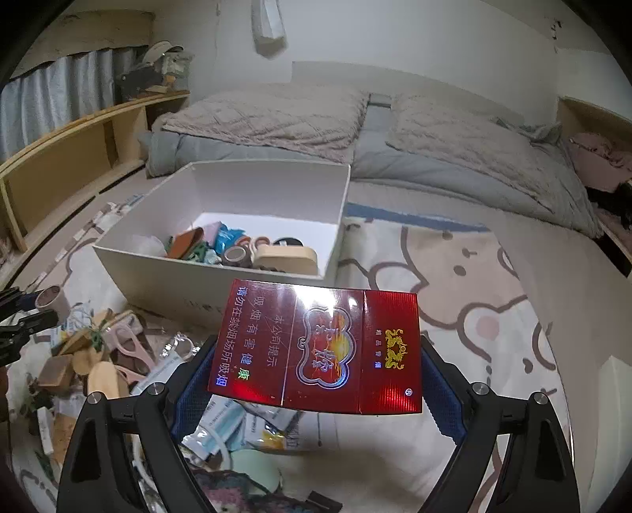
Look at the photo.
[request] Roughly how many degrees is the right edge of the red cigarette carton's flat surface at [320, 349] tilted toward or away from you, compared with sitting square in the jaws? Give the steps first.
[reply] Normal (right, down, forward): (-0.01, -0.59, -0.80)
Line between the fingertips: (1.00, 0.00, 0.00)
Result: Toward me by 1°.
